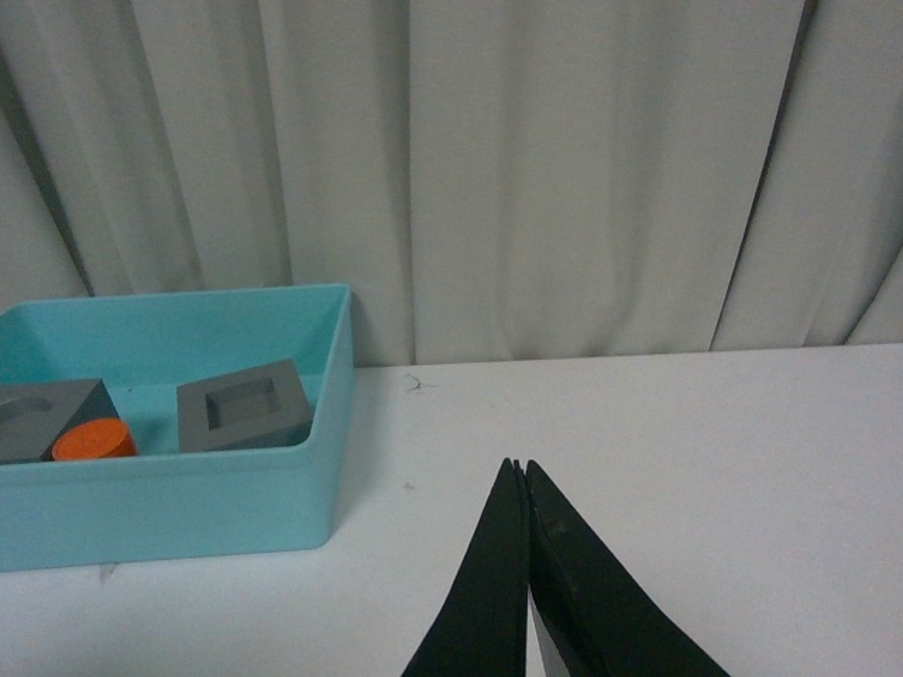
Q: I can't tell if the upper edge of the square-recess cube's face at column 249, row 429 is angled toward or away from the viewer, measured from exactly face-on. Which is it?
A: away
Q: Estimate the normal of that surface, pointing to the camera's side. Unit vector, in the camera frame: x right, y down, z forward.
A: x=-0.04, y=-0.85, z=-0.52
